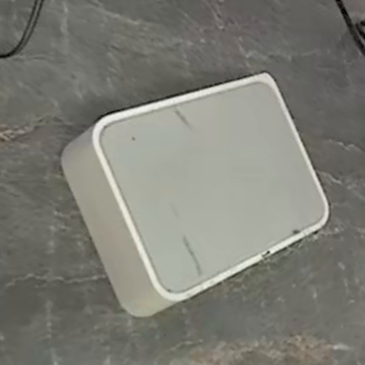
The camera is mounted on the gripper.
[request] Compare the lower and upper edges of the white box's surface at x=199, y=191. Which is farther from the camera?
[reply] the upper edge
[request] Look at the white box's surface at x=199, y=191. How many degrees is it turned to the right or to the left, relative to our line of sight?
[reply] 39 degrees to the right
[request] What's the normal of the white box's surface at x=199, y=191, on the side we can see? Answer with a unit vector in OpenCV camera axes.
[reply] [0.58, -0.34, -0.74]
